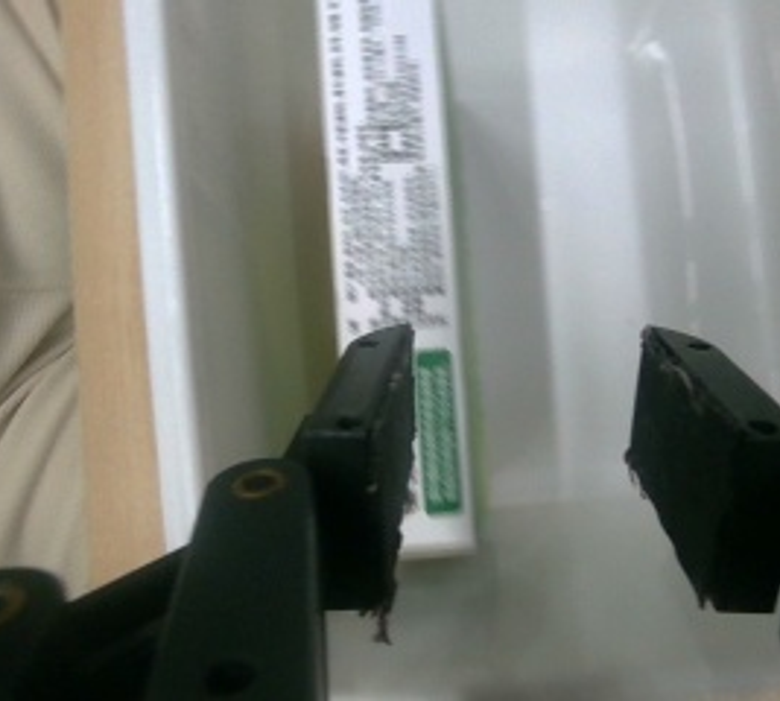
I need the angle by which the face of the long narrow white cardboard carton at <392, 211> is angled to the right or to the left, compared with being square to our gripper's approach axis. 0°.
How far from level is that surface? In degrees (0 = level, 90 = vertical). 1°.
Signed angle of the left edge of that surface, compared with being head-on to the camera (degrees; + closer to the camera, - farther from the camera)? -6
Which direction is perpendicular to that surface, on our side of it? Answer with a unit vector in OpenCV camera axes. [-0.12, -0.03, -0.99]
